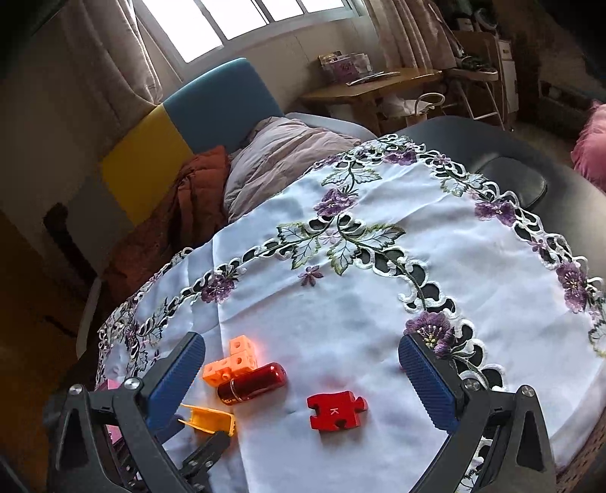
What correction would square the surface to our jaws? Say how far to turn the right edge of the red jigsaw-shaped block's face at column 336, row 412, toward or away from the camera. Turn it 24 degrees away from the camera.
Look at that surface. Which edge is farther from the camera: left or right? The left edge.
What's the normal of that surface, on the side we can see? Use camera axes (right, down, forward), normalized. x=-0.40, y=-0.66, z=-0.63
